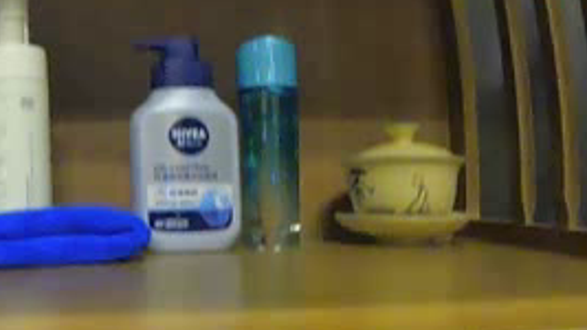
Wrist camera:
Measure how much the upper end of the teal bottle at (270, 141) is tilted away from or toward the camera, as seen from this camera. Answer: 0°
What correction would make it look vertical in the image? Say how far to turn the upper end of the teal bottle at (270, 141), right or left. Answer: turn it right by 2°
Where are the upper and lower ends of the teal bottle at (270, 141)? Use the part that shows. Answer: (264, 36) and (272, 247)
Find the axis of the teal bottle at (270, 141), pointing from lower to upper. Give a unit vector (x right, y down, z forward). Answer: (-0.01, -1.00, -0.05)
